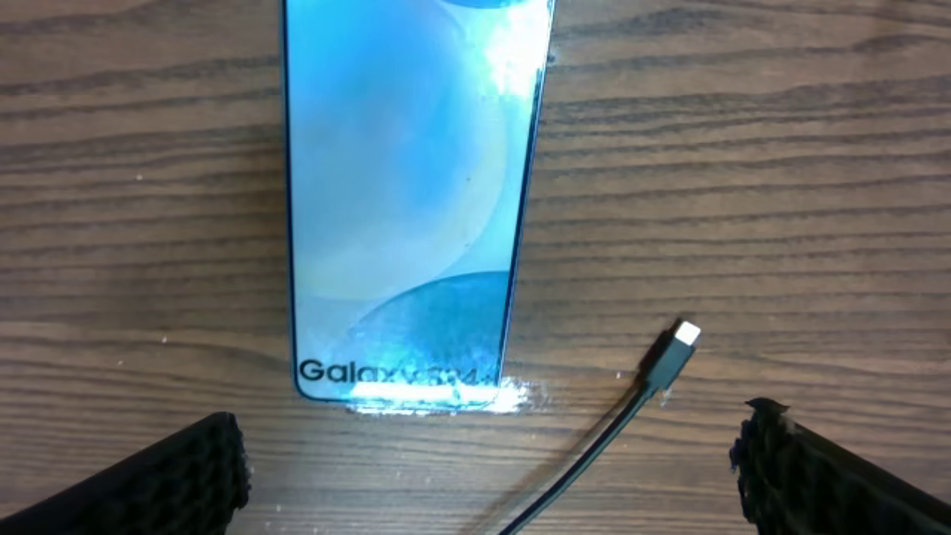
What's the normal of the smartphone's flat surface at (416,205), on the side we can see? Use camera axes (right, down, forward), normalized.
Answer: [0.07, 0.37, -0.93]
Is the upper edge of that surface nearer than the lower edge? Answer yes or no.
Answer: yes
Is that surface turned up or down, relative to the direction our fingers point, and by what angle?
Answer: up by 4°
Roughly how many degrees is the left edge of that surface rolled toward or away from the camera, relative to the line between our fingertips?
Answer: toward the camera by 4°
